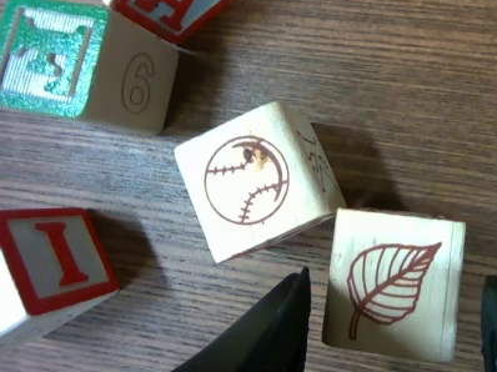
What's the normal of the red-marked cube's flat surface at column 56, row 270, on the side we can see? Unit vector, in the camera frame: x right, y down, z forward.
x=0.81, y=-0.46, z=-0.36
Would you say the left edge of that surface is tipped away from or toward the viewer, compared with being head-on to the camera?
Toward.
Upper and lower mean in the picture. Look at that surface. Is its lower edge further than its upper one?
No.
